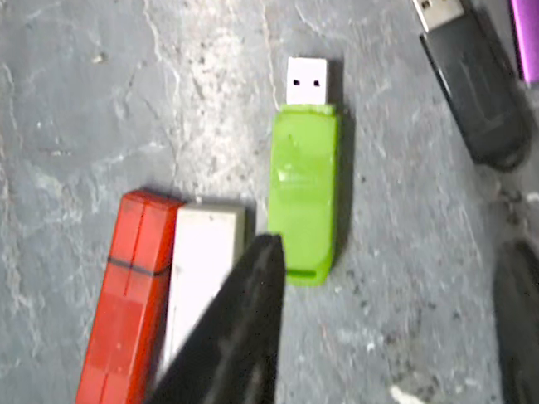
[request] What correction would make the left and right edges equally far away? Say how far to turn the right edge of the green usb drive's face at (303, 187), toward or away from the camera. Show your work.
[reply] Normal (right, down, forward): x=-0.36, y=0.25, z=-0.90
Result: turn it away from the camera by 19 degrees
